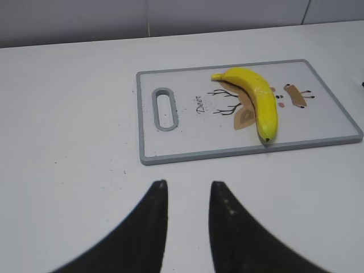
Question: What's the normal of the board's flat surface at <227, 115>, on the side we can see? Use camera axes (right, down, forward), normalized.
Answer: [0.02, -0.65, -0.76]

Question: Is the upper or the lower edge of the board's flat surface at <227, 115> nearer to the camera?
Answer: lower

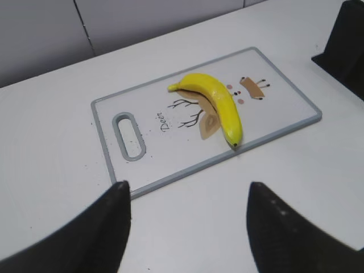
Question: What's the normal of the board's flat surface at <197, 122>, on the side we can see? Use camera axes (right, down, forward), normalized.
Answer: [-0.08, -0.59, -0.80]

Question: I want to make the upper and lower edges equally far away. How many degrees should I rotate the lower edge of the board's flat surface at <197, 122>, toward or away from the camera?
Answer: turn it 39 degrees away from the camera

